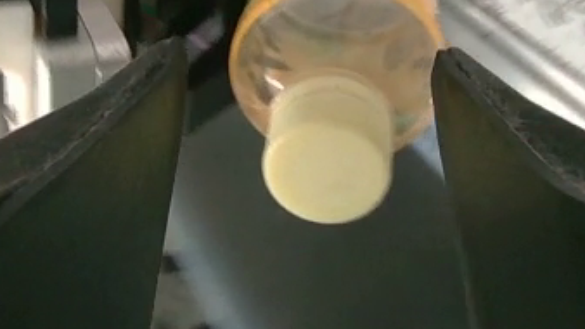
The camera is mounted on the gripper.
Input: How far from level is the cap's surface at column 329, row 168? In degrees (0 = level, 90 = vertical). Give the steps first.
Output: Normal (right, down, forward): (-0.10, 0.51, -0.86)
Up: (-0.79, 0.13, -0.60)
Result: 49 degrees
